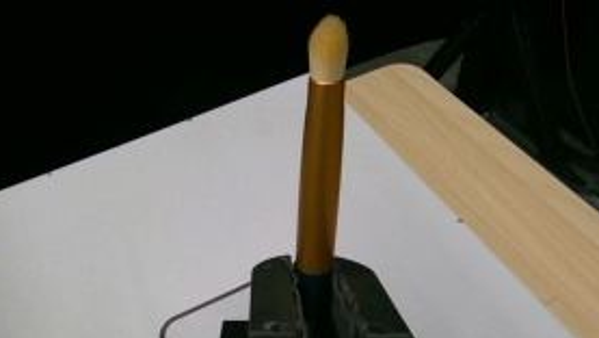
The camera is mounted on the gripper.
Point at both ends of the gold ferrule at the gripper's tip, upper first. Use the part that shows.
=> <328, 80> and <313, 274>
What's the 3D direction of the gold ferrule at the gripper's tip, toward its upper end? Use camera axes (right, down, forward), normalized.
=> x=0.05, y=-0.97, z=-0.24
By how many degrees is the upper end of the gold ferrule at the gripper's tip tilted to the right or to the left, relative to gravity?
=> right by 5°
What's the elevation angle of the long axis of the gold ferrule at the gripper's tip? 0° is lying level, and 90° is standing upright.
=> 59°
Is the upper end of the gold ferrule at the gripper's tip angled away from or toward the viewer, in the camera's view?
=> toward
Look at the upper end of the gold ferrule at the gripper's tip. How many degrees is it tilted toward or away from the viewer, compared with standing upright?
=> away by 31°
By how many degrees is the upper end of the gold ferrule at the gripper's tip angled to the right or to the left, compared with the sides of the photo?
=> right by 5°
